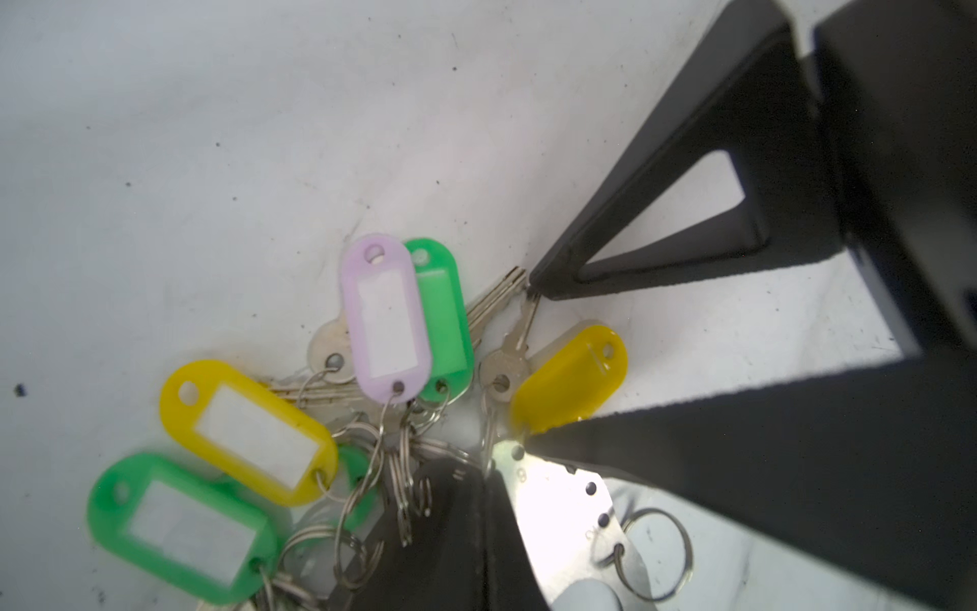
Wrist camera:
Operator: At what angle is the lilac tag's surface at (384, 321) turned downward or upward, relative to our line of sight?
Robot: 9 degrees up
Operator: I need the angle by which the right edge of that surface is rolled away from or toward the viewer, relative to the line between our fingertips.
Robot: 3 degrees away
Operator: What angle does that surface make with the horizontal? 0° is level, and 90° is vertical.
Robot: 7 degrees
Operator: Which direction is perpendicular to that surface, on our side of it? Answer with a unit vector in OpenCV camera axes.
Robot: (0.08, -0.19, -0.98)
